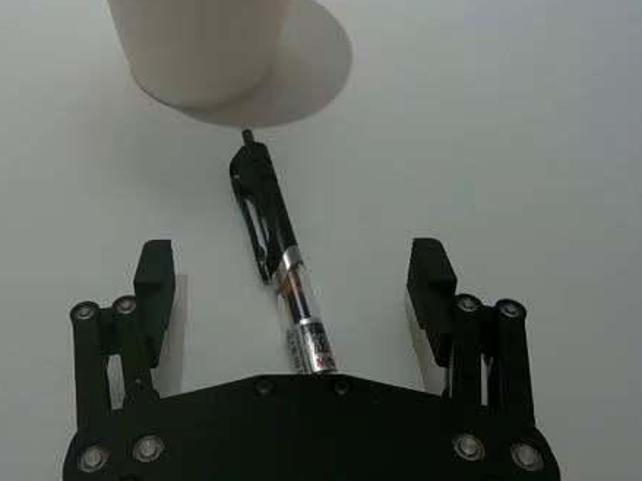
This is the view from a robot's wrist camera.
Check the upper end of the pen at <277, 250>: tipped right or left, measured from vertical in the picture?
Left
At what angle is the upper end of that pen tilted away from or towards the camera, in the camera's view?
26° away
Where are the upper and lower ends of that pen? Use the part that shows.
<236, 133> and <321, 376>
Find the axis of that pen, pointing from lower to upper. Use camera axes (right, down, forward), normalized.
(-0.34, -0.85, 0.40)
